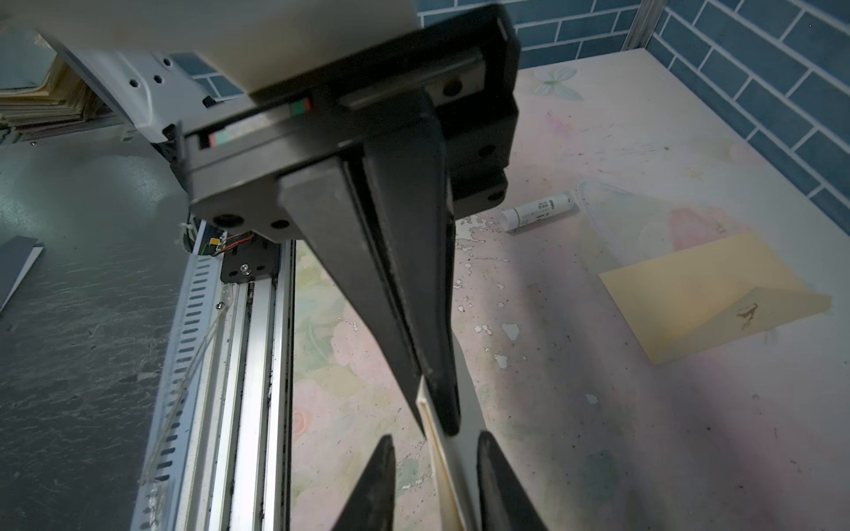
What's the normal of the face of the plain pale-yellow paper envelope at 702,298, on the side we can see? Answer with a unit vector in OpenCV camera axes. [-0.07, -0.54, -0.84]
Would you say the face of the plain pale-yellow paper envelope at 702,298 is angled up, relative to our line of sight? yes
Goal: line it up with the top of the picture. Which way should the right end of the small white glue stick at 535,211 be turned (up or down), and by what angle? turn it down by 20°
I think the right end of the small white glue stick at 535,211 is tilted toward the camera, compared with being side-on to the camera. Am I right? no
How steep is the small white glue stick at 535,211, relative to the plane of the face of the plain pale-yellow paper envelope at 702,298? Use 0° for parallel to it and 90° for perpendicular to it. 2°
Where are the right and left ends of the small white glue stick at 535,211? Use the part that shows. 572,198 and 501,223
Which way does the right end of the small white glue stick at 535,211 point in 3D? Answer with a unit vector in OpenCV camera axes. [0.94, -0.33, 0.09]
